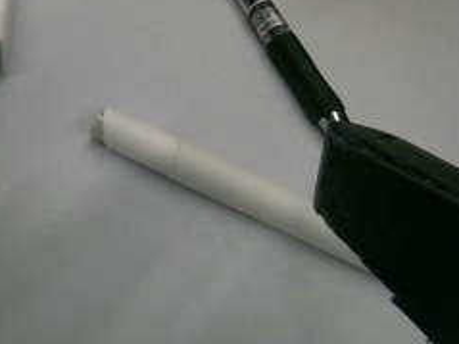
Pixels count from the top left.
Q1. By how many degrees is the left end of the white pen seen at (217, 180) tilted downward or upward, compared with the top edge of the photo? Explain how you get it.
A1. Ends: left (95, 119); right (370, 255)
Result: 26 degrees up

